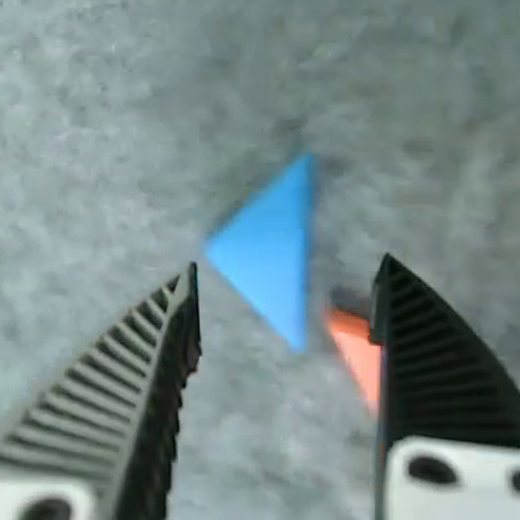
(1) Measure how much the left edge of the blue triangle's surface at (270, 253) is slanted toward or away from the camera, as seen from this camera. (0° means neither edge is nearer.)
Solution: 5 degrees away.
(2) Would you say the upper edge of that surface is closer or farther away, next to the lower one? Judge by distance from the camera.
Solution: Closer.
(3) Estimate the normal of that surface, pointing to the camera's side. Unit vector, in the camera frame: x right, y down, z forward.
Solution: [-0.10, 0.32, -0.94]
